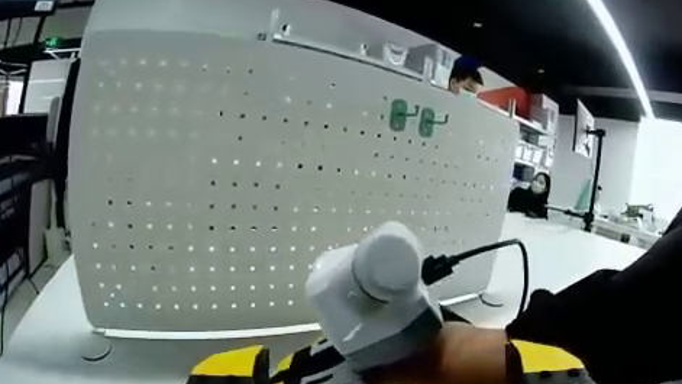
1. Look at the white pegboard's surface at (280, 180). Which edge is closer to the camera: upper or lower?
Upper
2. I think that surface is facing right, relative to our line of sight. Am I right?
Yes
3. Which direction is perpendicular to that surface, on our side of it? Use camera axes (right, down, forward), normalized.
[0.40, 0.18, -0.90]
